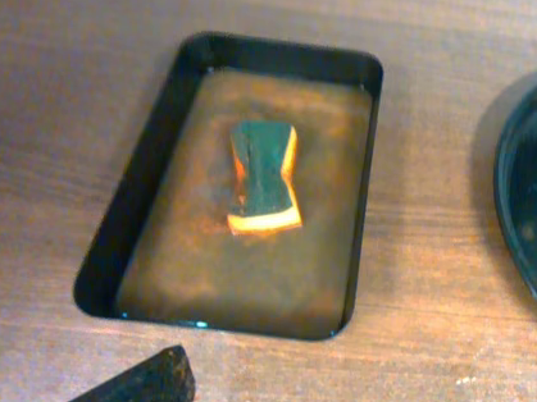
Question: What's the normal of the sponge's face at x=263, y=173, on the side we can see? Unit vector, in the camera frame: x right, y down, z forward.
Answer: (-0.15, -0.46, -0.88)

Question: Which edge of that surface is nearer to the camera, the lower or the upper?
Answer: Lower

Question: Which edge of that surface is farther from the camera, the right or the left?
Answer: Left

